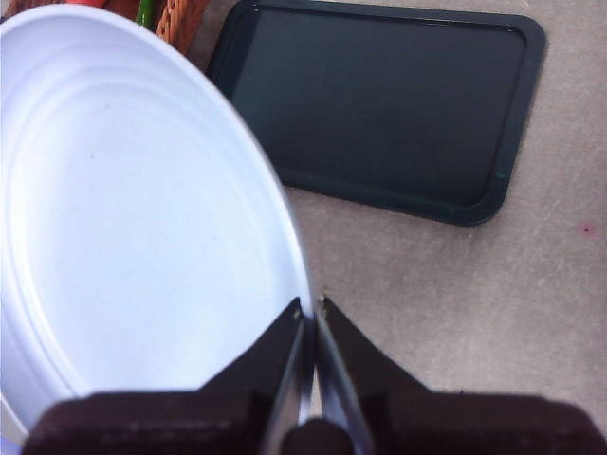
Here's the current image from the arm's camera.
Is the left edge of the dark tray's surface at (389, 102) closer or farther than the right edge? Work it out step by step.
Normal (right, down, forward): [-0.30, -0.22, -0.93]
Result: farther
